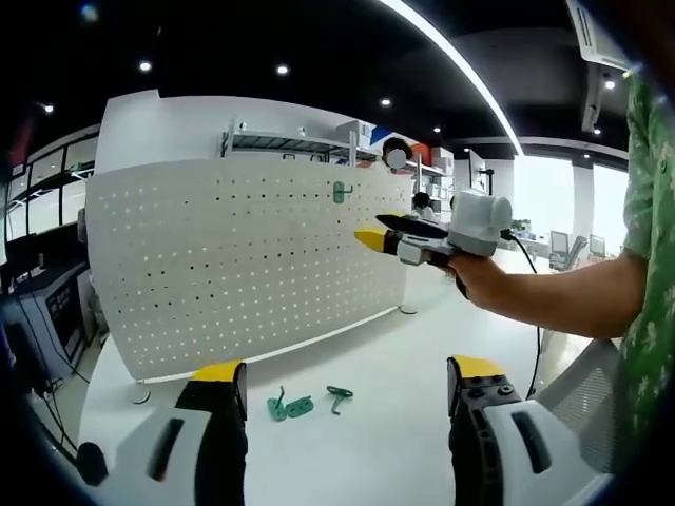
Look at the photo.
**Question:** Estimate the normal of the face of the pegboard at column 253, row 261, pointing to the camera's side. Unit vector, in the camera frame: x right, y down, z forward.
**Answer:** [0.58, 0.18, -0.79]

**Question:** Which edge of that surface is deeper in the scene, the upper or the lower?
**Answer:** lower

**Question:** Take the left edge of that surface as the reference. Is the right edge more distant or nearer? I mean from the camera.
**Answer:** more distant

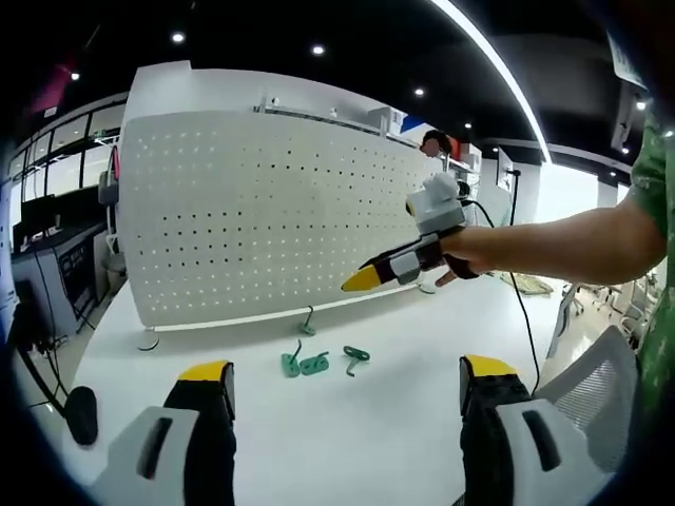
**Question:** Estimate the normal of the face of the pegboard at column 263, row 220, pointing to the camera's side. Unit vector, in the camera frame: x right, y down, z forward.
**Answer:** [0.49, 0.29, -0.82]

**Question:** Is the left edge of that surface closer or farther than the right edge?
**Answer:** closer

